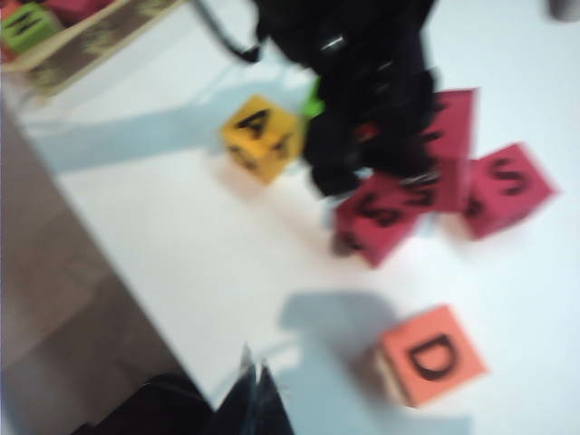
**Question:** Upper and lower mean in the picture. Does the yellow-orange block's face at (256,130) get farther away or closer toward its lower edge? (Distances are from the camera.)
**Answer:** Closer

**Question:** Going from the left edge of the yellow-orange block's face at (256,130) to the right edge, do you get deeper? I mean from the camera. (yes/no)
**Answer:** No

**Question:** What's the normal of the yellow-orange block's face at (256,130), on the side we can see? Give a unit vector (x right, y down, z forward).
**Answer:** (-0.14, -0.36, -0.92)

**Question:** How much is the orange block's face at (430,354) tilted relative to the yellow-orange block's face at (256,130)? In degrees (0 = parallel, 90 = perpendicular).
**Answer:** 0 deg

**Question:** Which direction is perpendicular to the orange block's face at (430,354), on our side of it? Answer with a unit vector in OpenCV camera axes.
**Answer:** (-0.14, -0.36, -0.92)

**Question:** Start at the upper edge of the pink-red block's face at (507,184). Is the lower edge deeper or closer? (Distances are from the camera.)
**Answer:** Closer

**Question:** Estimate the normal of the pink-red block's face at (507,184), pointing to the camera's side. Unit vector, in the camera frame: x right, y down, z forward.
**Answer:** (-0.14, -0.36, -0.92)

